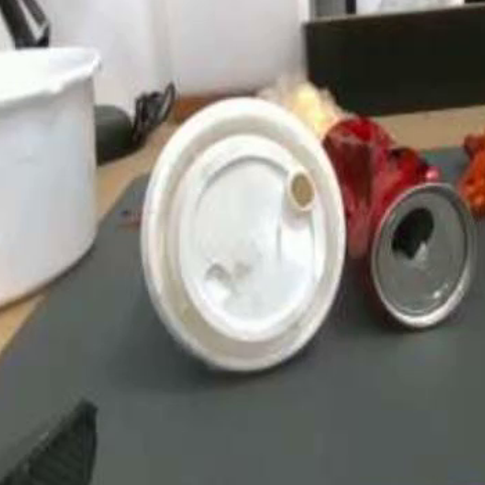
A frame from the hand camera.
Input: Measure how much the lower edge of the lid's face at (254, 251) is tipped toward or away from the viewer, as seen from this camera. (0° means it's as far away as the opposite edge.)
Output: Away by 1 degree.
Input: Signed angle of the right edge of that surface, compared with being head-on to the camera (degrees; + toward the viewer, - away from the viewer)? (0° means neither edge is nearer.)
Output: -10
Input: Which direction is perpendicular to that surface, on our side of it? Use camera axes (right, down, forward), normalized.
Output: x=0.15, y=0.01, z=-0.99
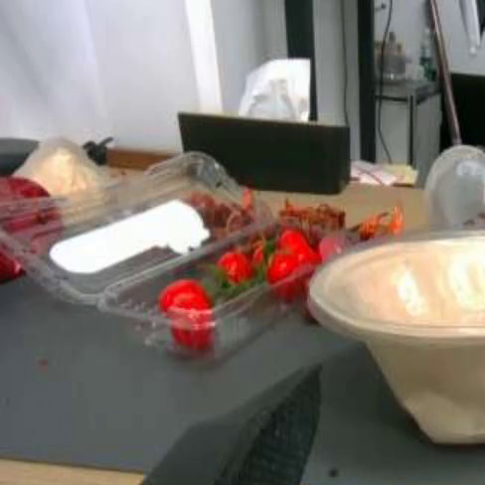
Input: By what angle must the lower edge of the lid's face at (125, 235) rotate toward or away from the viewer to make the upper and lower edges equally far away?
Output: Turn it away from the viewer by 58 degrees.
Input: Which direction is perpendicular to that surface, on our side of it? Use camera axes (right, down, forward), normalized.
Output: x=0.18, y=-0.84, z=-0.51
